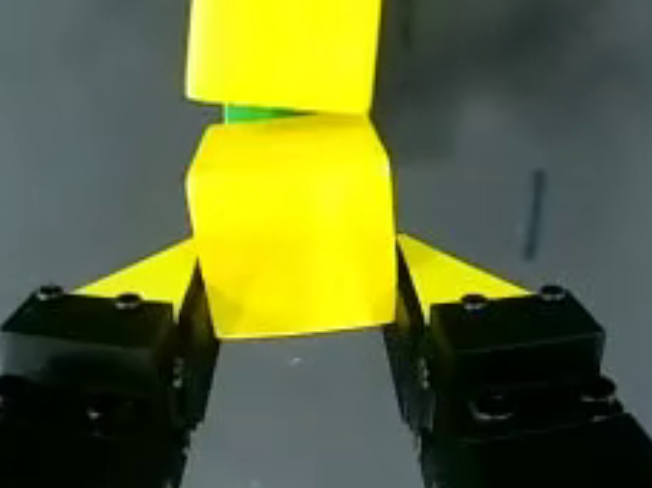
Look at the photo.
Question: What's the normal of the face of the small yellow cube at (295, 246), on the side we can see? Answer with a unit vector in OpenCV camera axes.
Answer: (0.06, 0.45, -0.89)

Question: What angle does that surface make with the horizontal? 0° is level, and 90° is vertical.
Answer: 4°.

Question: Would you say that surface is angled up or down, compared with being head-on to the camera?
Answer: Down.

